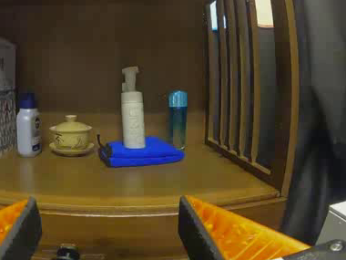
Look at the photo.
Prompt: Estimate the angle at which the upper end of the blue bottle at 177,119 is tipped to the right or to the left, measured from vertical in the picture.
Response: 0°

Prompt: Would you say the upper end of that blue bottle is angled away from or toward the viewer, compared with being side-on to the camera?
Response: toward

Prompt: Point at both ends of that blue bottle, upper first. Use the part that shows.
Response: 177,89 and 177,150

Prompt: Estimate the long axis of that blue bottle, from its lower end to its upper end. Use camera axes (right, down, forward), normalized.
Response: [0.00, -0.93, -0.37]

